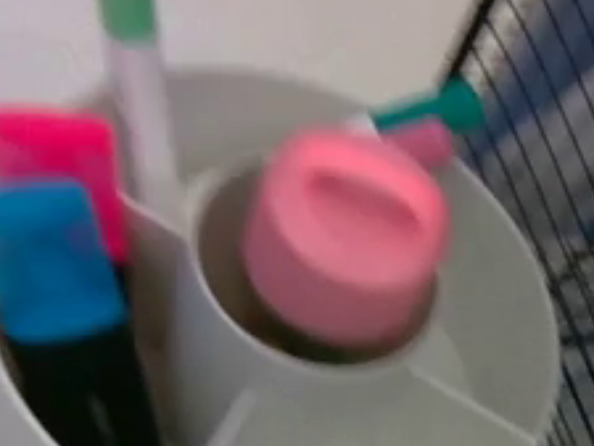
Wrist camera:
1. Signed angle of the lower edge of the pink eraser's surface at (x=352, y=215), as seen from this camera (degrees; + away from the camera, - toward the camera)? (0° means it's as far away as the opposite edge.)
-2
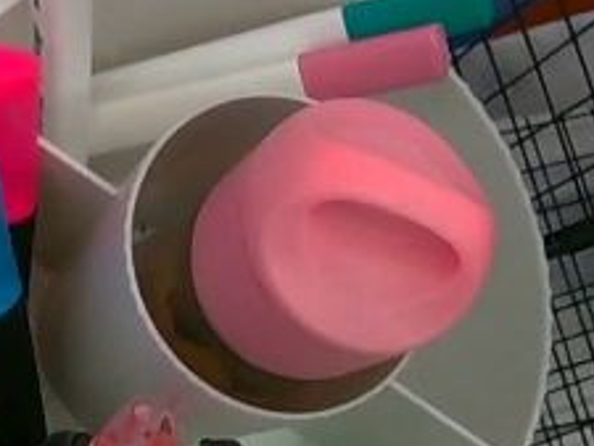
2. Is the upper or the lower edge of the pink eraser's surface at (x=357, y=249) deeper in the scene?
The lower edge
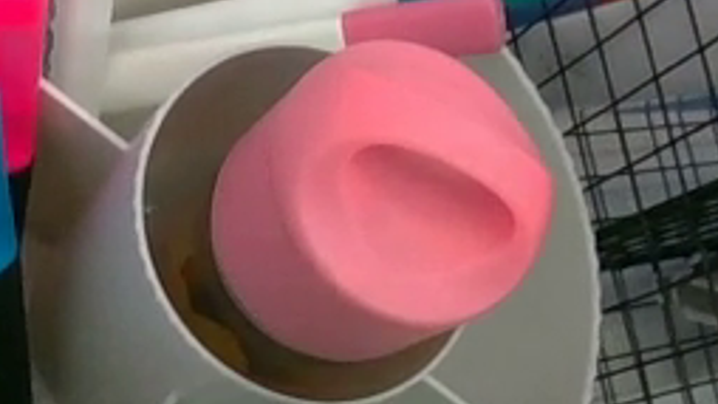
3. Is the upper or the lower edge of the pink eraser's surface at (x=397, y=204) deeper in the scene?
The lower edge
